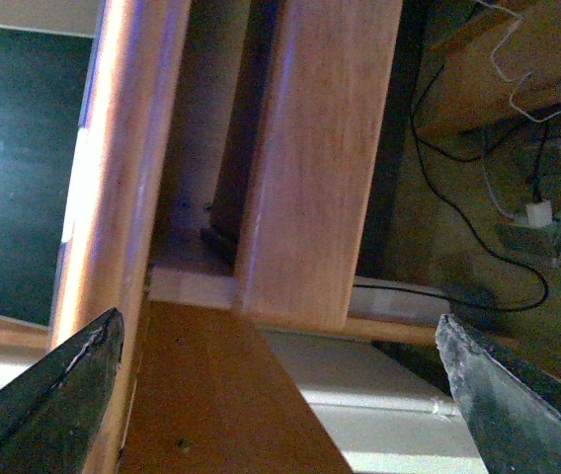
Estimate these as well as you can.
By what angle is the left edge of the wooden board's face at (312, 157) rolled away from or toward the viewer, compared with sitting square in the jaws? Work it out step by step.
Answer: Normal (right, down, forward): x=0.20, y=0.08, z=-0.98
Line between the fingertips: x=0.99, y=0.02, z=0.11
Result: toward by 6°
